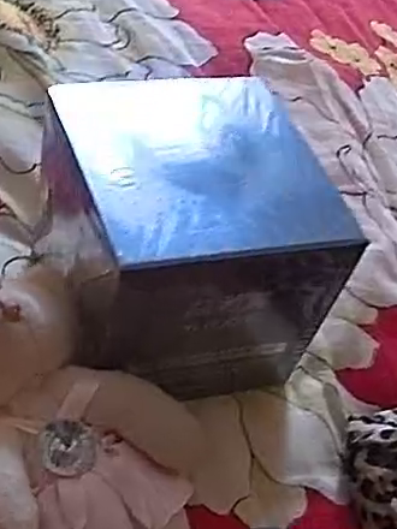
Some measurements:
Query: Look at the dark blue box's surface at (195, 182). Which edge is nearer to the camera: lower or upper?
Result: The lower edge.
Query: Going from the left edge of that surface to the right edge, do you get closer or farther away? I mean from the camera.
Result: Farther away.
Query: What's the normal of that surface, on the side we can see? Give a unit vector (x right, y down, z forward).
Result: (0.24, -0.63, -0.74)
